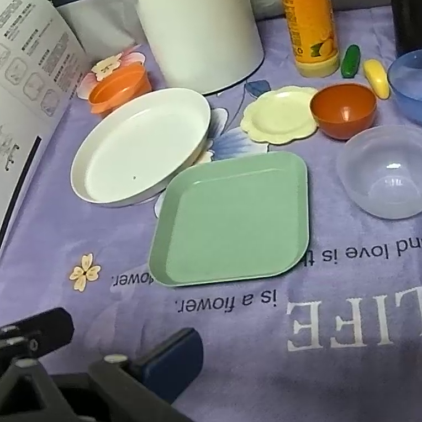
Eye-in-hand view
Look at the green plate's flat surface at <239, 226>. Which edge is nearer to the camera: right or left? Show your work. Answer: Normal (right, down, forward): [-0.36, -0.62, -0.70]
Result: Right
